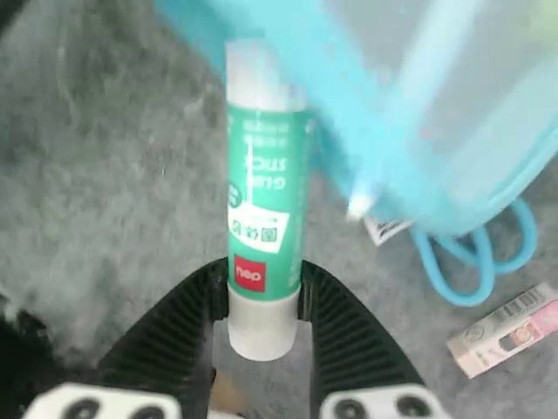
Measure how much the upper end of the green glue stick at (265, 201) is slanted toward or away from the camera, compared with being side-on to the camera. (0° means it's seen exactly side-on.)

toward by 29 deg

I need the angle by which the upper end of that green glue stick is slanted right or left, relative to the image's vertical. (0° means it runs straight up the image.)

0 deg

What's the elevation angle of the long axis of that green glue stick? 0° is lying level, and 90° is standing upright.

1 deg

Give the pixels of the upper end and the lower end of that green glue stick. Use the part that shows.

(264, 38) and (265, 361)

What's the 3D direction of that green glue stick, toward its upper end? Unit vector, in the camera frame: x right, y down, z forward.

x=0.01, y=-0.90, z=-0.43

